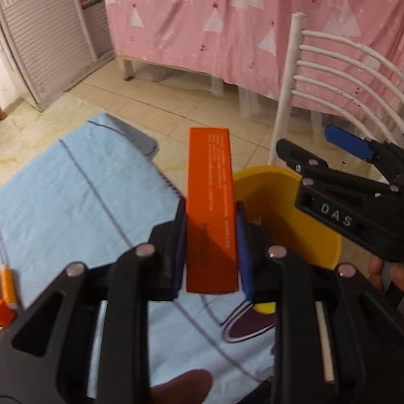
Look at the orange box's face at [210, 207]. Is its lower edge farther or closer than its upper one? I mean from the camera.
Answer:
Closer.
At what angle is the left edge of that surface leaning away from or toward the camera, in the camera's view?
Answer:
Toward by 4°.
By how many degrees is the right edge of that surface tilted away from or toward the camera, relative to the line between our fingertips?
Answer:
Away by 2°.
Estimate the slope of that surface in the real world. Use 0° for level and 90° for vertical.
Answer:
10°.
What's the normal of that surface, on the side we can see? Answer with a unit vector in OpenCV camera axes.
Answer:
(0.02, -0.35, -0.94)
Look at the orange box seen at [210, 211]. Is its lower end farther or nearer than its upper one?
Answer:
Nearer.
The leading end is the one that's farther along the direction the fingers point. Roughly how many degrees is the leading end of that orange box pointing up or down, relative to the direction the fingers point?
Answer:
Up by 43°.
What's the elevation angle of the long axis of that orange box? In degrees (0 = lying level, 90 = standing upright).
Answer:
8°.
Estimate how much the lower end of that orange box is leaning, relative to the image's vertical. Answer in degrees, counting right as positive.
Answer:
1
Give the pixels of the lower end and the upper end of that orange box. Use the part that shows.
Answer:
[211, 293] and [209, 127]
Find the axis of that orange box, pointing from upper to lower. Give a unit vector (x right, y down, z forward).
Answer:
(0.00, 0.94, -0.35)
